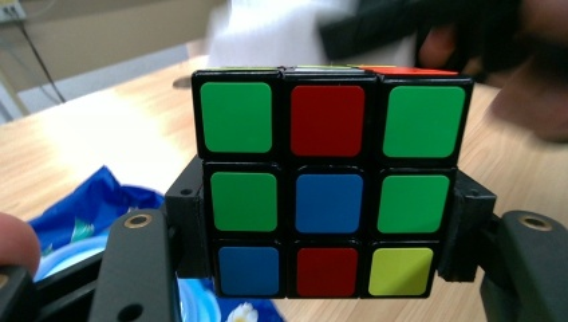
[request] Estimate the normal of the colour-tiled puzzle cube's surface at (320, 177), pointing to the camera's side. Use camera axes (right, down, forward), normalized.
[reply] (-0.05, 0.32, -0.94)
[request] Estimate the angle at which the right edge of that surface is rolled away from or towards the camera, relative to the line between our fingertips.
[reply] 3 degrees towards
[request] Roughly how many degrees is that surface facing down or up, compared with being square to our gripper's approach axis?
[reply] 1 degree down
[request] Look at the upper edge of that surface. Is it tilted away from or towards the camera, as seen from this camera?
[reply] towards
